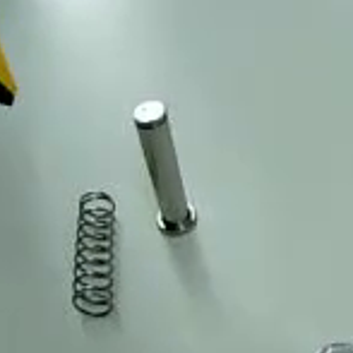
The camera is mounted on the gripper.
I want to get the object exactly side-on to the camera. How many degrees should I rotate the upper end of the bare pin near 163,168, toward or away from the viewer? Turn it away from the viewer by 45 degrees
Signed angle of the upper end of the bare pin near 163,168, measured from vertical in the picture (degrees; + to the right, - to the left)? -15
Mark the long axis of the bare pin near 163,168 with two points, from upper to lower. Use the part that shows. 146,100 and 182,234
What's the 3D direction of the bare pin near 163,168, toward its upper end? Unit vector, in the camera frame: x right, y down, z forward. [-0.17, -0.69, -0.71]
